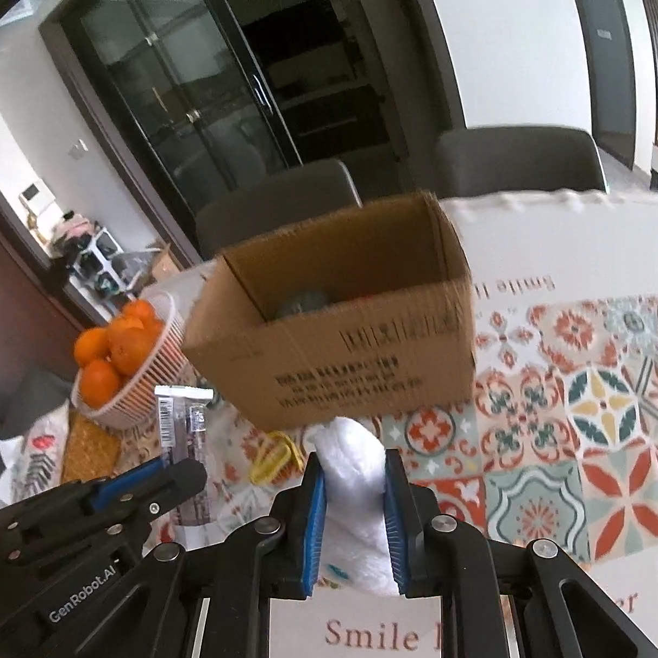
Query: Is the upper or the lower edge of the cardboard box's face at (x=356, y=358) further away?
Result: the lower edge
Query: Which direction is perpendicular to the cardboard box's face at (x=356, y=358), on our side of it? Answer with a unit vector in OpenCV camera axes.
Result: [-0.05, 0.73, -0.68]
